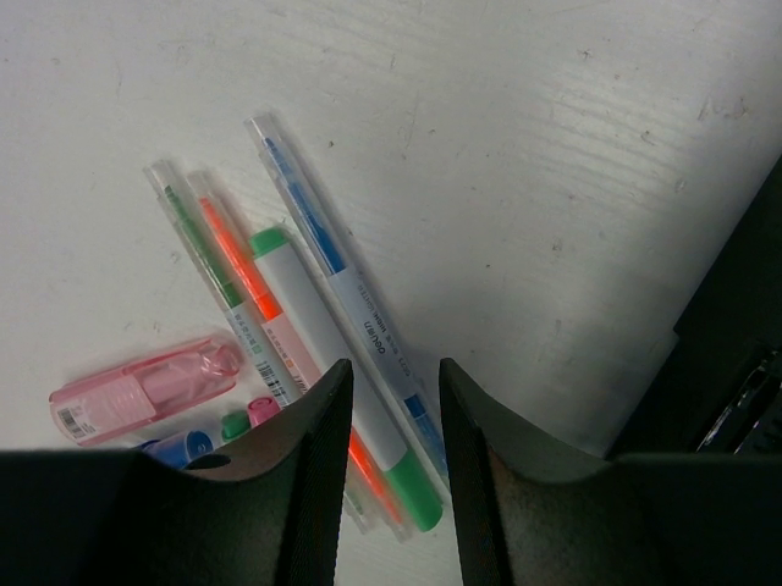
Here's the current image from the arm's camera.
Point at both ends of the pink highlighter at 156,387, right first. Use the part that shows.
241,354 and 56,427
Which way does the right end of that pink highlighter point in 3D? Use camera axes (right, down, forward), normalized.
[0.92, -0.36, -0.18]
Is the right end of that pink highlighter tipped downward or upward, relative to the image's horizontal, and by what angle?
Up by 21°
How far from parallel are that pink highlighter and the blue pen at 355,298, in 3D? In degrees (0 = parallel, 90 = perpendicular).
85°
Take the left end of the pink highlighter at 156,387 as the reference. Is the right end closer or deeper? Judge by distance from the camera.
Closer
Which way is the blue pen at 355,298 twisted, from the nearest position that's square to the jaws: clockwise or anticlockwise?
Anticlockwise
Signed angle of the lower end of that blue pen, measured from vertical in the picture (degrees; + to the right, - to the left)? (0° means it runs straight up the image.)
29
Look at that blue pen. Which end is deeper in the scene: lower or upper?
Lower
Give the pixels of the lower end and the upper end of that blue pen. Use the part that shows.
453,473 and 254,117
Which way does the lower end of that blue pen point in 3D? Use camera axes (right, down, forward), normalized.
[0.47, 0.87, 0.18]
